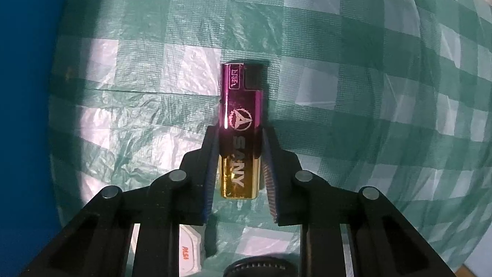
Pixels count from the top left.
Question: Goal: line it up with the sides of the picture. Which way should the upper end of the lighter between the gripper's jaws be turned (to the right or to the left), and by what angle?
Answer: Turn it 1 degree right

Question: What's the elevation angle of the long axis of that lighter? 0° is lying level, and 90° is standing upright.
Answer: 1 degree

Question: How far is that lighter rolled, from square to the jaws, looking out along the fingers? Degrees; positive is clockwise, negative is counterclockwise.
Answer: -1

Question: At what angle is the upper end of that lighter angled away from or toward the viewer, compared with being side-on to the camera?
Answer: 18 degrees toward

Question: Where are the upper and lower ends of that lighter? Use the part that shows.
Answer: (x=238, y=63) and (x=240, y=199)

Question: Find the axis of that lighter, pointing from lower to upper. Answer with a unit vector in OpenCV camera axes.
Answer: (0.00, -0.95, -0.31)

